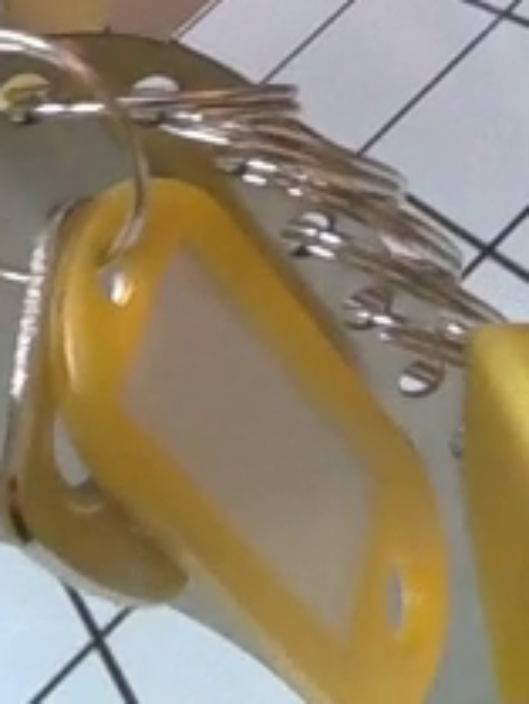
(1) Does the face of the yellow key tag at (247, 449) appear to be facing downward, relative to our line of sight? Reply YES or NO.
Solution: YES
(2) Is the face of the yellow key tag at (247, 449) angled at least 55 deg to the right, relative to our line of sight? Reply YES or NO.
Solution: NO
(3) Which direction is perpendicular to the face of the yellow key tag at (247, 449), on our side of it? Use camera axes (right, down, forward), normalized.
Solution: (0.60, 0.11, -0.79)
